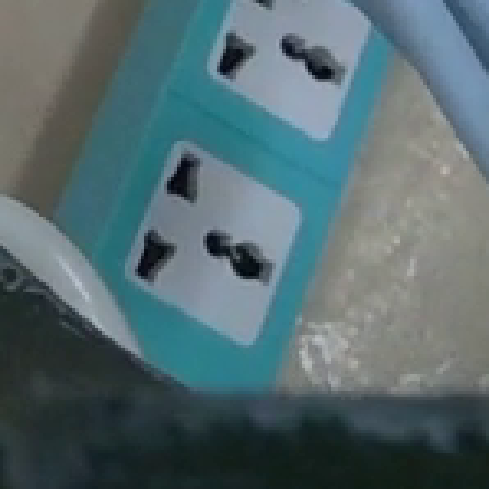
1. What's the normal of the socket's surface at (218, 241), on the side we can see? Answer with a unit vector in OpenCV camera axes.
[0.34, -0.13, -0.93]
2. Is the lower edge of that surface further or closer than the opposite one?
Closer
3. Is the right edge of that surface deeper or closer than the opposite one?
Deeper
